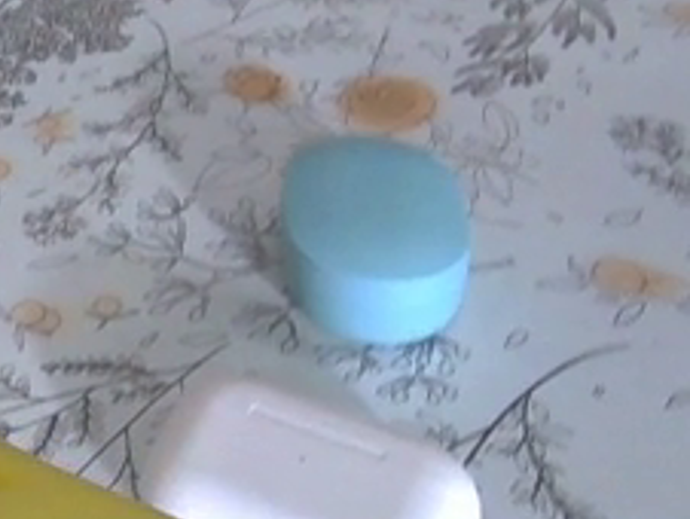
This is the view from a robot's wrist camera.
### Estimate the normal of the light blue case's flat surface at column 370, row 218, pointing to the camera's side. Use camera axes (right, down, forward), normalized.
x=0.05, y=-0.72, z=-0.69

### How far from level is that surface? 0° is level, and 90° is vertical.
4 degrees

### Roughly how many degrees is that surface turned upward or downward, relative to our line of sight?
upward by 48 degrees

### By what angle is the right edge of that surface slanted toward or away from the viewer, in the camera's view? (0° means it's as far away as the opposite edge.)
away from the viewer by 5 degrees

